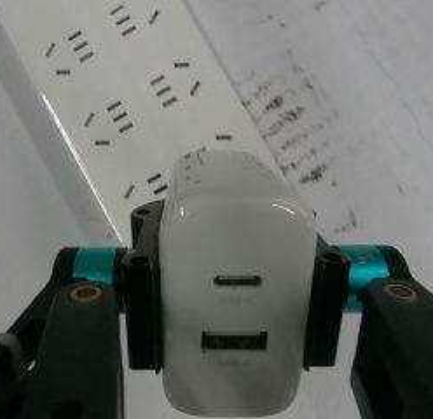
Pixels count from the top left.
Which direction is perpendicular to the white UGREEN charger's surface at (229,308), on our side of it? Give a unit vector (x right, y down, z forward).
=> [0.07, 0.27, -0.96]
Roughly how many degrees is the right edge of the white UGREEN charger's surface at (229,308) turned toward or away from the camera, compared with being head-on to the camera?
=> 6 degrees away from the camera
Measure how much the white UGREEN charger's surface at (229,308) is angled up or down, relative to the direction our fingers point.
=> 2 degrees up
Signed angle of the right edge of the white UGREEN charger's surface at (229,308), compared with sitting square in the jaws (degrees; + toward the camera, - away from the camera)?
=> 1
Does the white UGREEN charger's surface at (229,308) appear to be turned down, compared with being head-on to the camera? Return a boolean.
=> true
